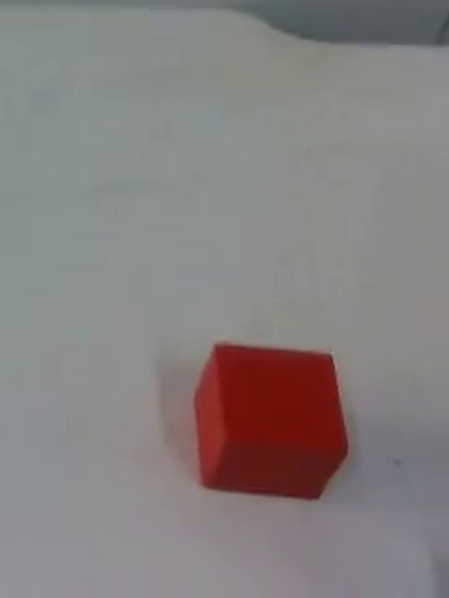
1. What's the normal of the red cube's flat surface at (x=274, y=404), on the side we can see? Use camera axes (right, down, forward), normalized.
(0.19, -0.59, -0.78)
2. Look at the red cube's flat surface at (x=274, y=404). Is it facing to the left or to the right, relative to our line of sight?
to the right
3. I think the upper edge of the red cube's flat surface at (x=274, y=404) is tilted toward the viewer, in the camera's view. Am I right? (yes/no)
no
